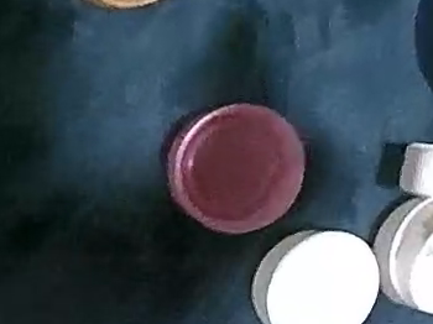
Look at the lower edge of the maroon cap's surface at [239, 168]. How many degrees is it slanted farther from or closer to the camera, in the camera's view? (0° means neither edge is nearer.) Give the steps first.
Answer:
Normal (right, down, forward): [0.28, 0.09, -0.95]
Result: farther by 6 degrees
